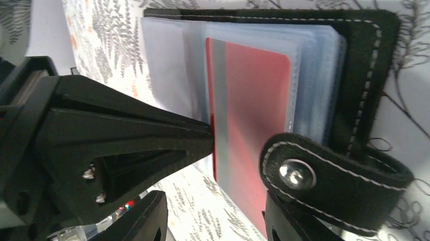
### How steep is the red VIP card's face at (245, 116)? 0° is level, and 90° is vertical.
4 degrees

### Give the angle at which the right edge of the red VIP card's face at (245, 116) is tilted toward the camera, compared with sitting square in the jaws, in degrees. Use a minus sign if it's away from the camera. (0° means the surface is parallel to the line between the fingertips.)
54

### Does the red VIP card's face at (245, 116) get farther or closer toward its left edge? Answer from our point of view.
farther

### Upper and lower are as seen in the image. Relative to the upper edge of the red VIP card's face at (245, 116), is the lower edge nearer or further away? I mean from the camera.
further away

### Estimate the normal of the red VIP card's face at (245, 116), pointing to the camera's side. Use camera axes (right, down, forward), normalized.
x=-0.83, y=0.28, z=-0.49

